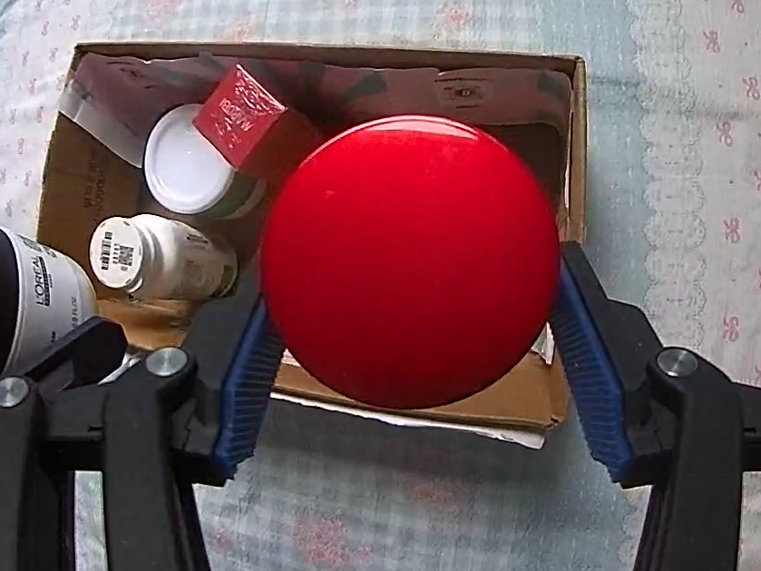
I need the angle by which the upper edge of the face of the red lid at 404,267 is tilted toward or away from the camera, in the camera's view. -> toward by 7 degrees
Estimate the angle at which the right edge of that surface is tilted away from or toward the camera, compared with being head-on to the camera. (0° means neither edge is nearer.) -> toward by 3 degrees
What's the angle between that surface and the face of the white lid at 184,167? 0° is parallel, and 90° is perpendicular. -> 11 degrees
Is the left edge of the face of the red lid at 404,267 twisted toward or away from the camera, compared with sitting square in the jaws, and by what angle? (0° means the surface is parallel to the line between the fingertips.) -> away by 1 degree
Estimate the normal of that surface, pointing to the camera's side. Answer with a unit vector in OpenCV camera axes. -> (-0.09, 0.16, -0.98)
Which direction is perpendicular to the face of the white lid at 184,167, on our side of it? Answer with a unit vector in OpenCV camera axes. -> (-0.23, 0.03, -0.97)
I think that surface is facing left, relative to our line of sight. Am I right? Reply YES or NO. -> YES
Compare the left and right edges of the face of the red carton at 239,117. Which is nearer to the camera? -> right
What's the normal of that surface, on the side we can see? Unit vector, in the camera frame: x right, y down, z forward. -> (-0.27, 0.03, -0.96)
